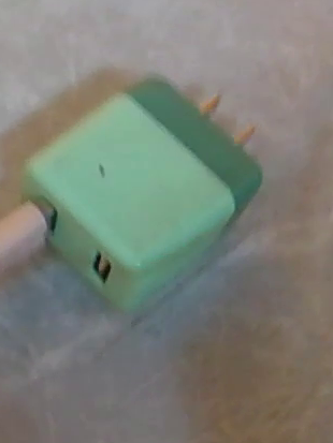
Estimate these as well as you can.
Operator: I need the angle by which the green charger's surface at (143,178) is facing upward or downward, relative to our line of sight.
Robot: up by 27 degrees
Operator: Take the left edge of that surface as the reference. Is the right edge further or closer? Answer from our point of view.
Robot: further
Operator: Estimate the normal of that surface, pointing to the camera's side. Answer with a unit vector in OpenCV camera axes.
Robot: [0.19, -0.40, -0.90]
